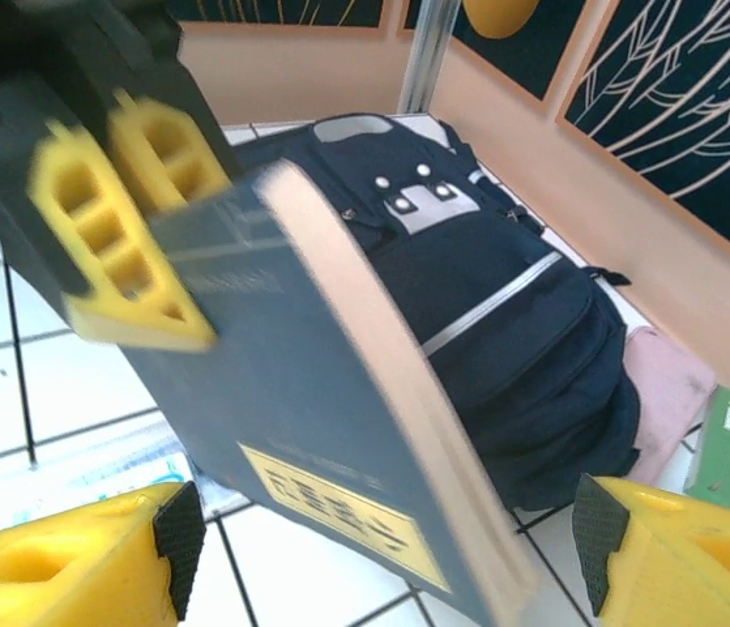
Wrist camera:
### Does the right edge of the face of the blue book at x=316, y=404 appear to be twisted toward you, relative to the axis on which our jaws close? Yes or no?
Yes

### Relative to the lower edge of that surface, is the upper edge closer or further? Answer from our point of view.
Closer

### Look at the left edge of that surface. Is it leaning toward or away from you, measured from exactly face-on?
Away

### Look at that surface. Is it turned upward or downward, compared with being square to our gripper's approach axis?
Down

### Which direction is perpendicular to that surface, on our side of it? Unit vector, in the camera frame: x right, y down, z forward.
(-0.64, 0.55, -0.54)

